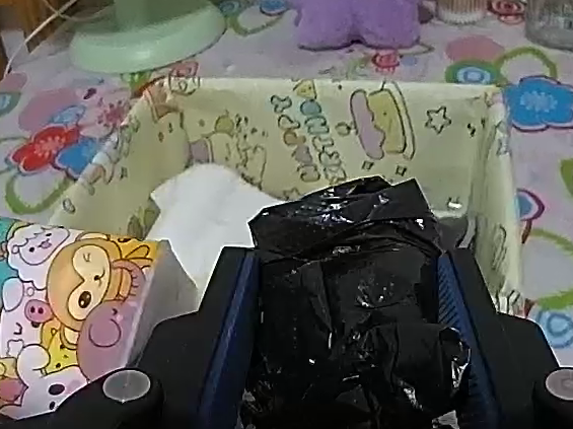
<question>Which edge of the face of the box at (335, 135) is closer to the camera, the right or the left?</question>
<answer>Right.</answer>
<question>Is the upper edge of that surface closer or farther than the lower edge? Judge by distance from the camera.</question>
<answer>Closer.</answer>
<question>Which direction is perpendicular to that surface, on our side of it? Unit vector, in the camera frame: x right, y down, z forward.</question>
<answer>(-0.24, 0.55, -0.80)</answer>
